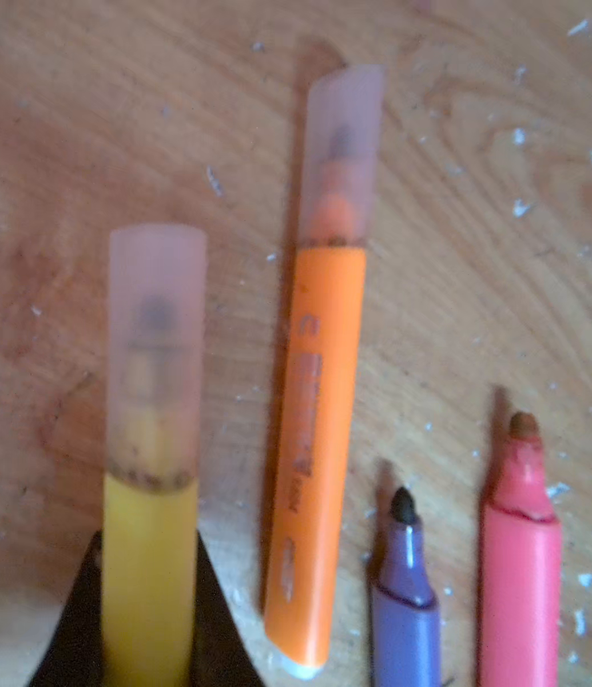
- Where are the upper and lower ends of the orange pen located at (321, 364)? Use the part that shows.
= (349, 67) and (291, 673)
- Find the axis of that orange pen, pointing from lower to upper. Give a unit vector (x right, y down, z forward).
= [0.09, -0.99, -0.06]
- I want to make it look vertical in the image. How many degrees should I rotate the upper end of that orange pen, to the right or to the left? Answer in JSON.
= {"turn": "left", "degrees": 5}
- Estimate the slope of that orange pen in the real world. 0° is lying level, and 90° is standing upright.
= 1°.
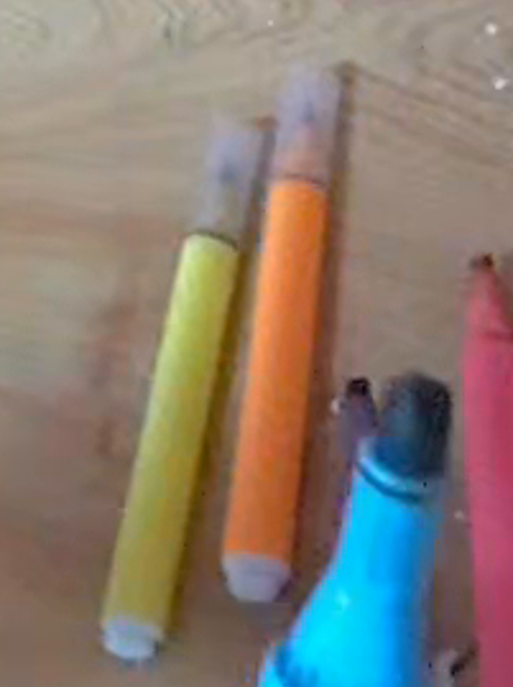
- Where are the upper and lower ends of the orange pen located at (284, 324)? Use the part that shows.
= (313, 66) and (252, 602)
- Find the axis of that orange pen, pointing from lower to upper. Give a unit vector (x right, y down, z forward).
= [0.11, -0.85, 0.52]
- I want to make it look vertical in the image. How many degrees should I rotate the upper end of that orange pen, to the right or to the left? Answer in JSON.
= {"turn": "left", "degrees": 7}
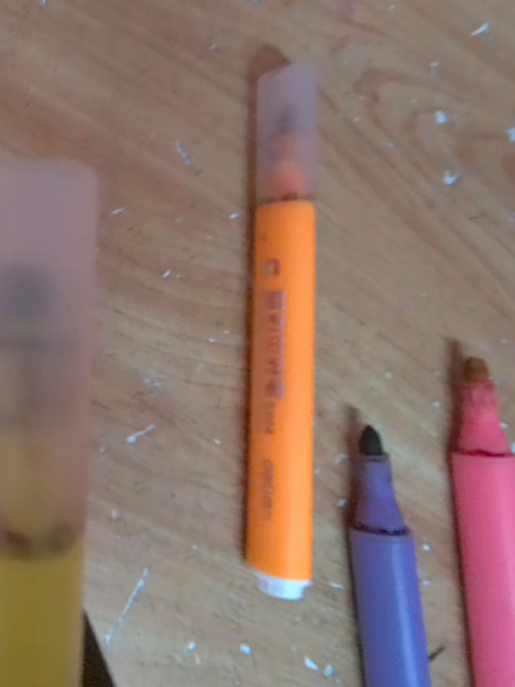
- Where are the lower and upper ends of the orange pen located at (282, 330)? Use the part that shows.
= (275, 597) and (288, 65)
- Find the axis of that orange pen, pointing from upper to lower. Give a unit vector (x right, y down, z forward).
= [-0.03, 1.00, -0.05]
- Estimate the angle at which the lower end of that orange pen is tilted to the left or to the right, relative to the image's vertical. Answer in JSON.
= {"direction": "left", "degrees": 1}
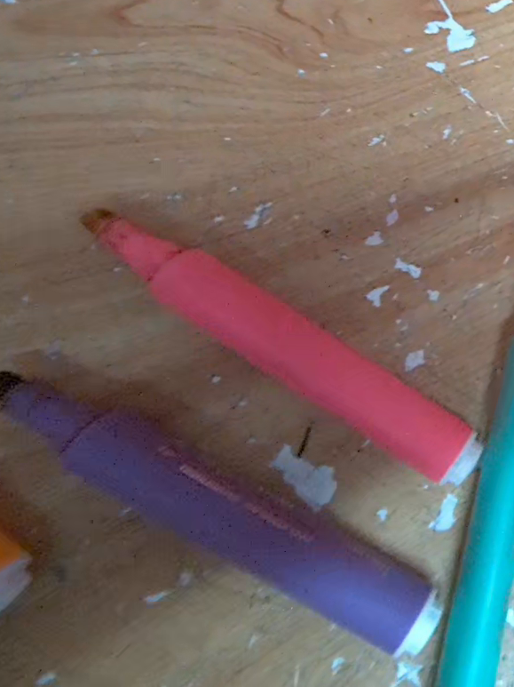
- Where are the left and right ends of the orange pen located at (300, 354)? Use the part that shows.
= (86, 214) and (473, 468)
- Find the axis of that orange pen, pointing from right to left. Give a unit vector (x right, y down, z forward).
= [-0.75, -0.61, 0.25]
